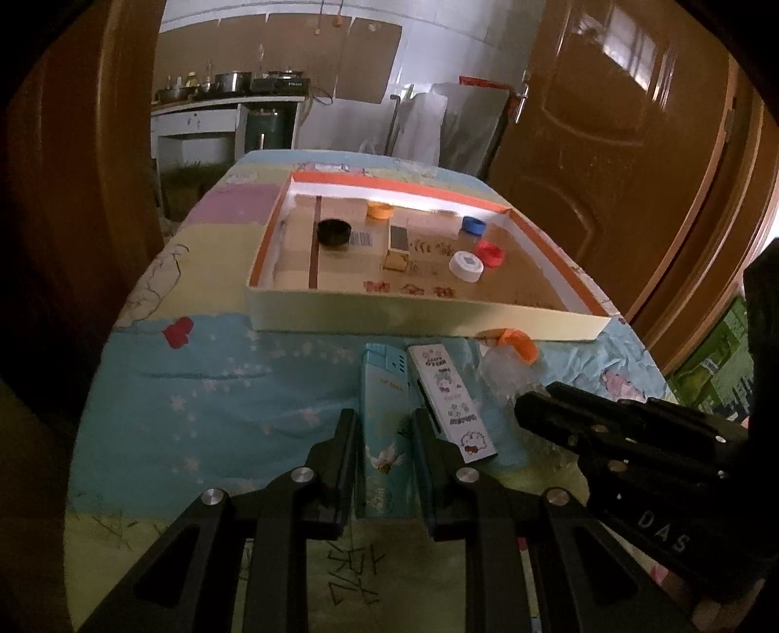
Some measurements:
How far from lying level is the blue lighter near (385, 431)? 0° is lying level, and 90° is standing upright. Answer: 5 degrees
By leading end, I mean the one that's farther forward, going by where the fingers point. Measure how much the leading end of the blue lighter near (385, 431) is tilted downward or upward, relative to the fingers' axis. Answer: Up by 38 degrees
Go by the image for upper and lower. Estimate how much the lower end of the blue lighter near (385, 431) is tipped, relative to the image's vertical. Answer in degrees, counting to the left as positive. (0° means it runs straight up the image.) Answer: -3
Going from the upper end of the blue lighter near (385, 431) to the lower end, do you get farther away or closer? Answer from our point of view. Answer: Closer
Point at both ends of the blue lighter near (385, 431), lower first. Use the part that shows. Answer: (390, 518) and (380, 342)
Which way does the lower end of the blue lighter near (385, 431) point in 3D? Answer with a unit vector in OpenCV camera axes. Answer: x=0.06, y=0.75, z=-0.66
